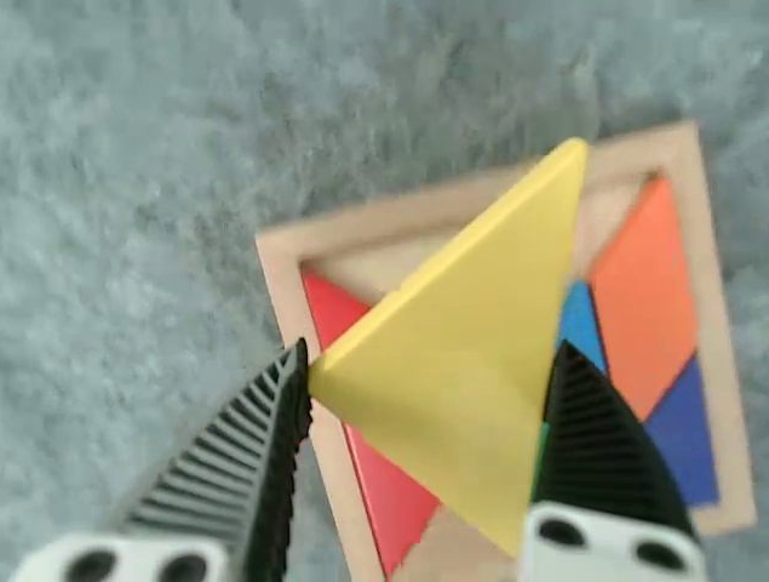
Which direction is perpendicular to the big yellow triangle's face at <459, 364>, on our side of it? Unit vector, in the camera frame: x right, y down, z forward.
x=0.00, y=0.44, z=-0.90
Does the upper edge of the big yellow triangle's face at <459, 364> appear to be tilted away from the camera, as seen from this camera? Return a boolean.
false
